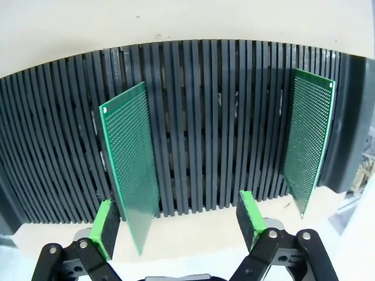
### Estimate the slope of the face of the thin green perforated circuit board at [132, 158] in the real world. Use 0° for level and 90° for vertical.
75 deg

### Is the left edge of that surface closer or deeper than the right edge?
closer

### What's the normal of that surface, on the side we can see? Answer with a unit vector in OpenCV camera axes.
[0.99, 0.00, -0.12]

